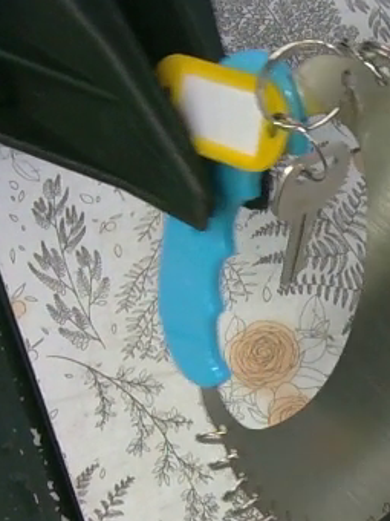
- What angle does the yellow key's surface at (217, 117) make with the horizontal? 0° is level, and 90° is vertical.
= 55°
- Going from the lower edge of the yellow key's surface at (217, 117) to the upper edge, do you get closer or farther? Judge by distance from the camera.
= closer
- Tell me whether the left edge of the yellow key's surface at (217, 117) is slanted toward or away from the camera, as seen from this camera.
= away
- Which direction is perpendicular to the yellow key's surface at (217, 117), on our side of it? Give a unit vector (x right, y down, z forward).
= x=-0.80, y=0.32, z=-0.51
